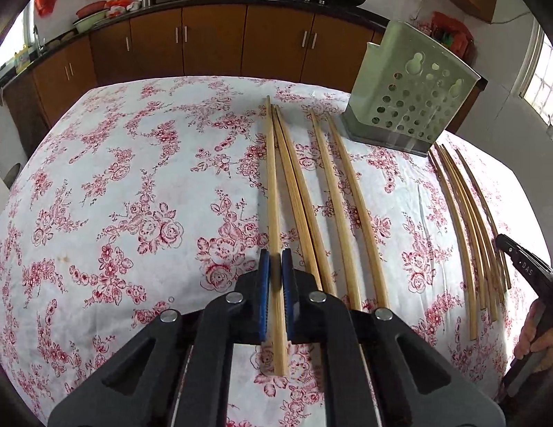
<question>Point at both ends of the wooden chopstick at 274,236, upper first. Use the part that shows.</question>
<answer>268,96 and 281,375</answer>
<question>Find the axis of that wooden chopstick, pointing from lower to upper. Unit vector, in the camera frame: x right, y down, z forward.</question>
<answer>[-0.05, -0.85, 0.52]</answer>
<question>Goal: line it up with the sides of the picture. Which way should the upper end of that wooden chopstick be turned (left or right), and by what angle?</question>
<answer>turn it right by 3°</answer>
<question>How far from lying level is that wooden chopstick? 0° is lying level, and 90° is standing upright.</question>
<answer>0°</answer>
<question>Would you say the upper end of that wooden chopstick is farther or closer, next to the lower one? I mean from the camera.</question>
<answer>farther</answer>
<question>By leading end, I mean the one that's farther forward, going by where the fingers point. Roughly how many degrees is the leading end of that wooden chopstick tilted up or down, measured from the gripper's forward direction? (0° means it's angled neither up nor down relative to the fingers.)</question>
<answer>up by 40°</answer>
